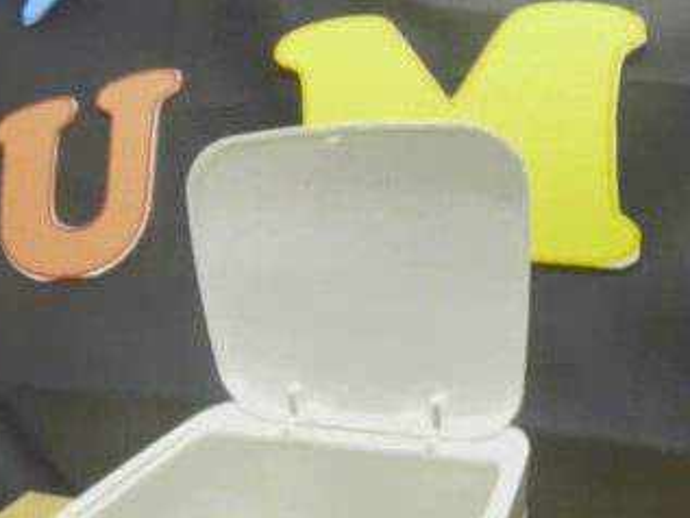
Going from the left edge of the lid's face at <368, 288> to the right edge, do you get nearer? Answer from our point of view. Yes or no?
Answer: yes
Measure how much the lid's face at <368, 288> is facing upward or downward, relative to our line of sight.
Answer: downward by 15 degrees
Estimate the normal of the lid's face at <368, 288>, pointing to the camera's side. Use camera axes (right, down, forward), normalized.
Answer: (-0.39, 0.20, -0.90)
